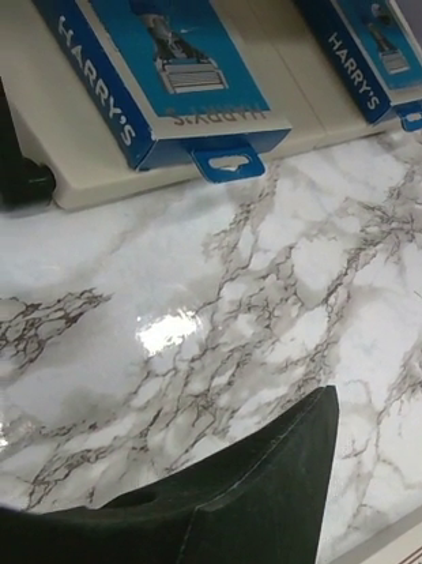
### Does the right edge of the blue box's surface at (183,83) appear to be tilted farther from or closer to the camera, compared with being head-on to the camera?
farther

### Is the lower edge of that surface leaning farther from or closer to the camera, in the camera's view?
closer

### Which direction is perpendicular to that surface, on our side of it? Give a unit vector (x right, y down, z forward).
x=0.43, y=-0.42, z=-0.80

